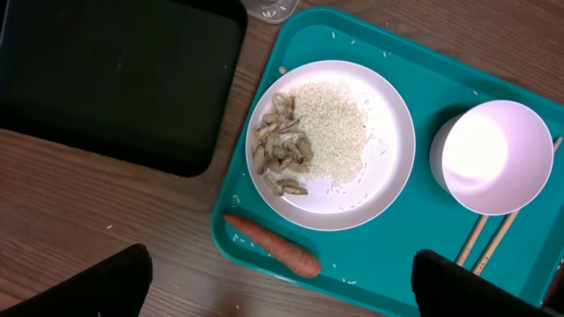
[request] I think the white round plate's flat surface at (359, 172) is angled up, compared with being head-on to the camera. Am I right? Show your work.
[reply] Normal (right, down, forward): [0.06, 0.12, -0.99]
Result: Nope
